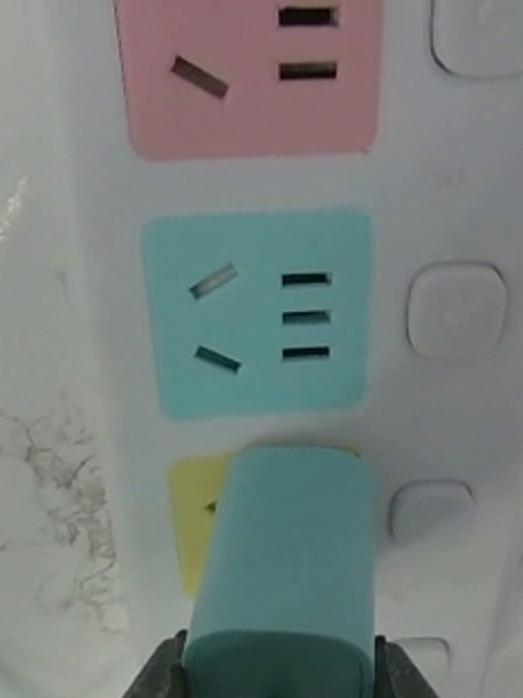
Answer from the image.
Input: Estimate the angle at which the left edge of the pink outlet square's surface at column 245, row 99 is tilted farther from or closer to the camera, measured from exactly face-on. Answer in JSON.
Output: {"direction": "closer", "degrees": 1}
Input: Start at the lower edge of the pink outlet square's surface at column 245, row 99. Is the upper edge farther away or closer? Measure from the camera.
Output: Closer
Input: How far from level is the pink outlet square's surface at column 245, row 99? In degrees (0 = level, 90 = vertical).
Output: 5 degrees
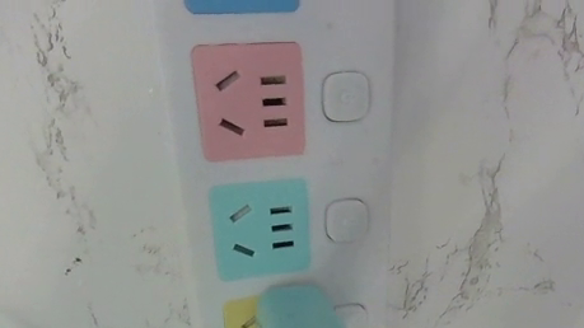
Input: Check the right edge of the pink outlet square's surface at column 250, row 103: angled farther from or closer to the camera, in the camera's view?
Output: Farther
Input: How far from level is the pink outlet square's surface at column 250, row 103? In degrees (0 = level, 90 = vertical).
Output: 2 degrees
